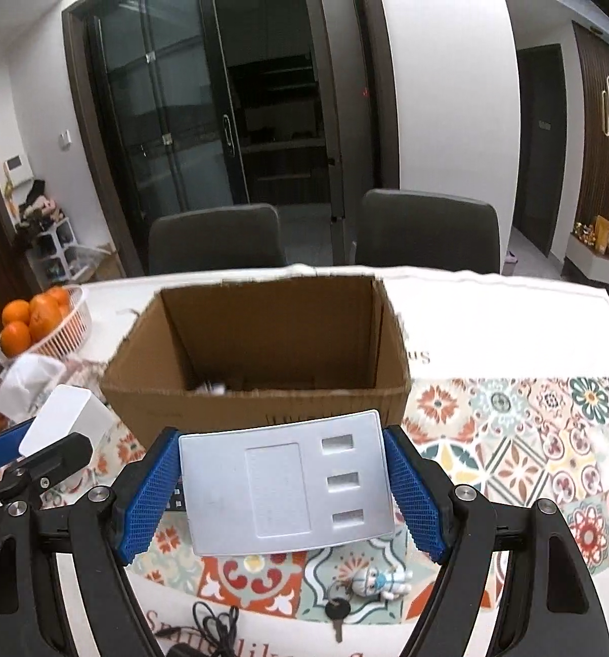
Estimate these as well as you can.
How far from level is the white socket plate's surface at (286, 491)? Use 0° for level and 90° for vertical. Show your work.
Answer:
Normal (right, down, forward): (0.01, -0.38, -0.93)
Up: (-0.08, -0.78, -0.63)
Result: 30 degrees.
